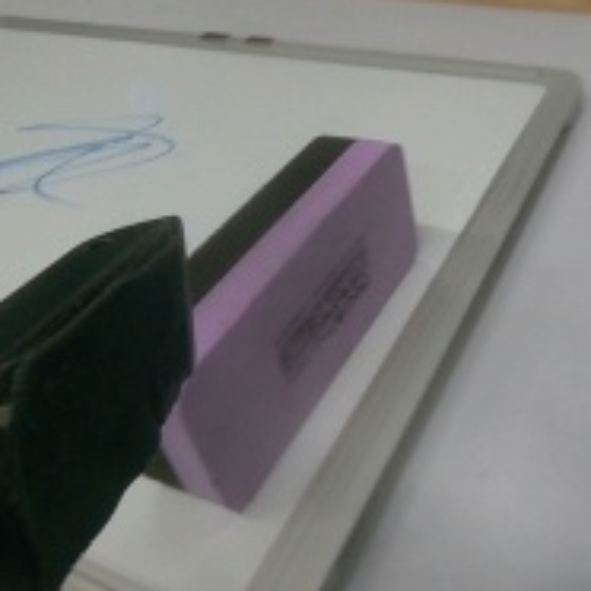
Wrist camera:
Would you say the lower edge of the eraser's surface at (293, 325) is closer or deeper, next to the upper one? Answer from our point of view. deeper
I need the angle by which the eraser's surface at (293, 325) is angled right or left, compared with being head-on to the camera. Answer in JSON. {"direction": "right", "degrees": 56}
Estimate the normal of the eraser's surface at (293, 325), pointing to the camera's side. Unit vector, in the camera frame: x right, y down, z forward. (0.81, 0.22, -0.55)
